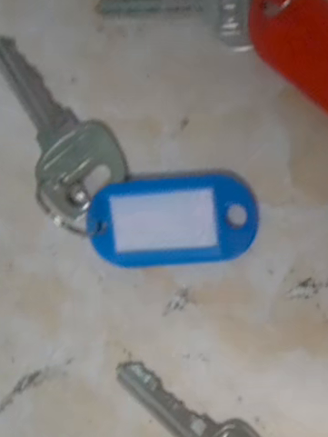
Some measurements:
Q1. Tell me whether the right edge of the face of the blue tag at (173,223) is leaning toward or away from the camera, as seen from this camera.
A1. toward

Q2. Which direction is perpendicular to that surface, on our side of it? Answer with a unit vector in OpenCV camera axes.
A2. (-0.49, 0.01, -0.87)

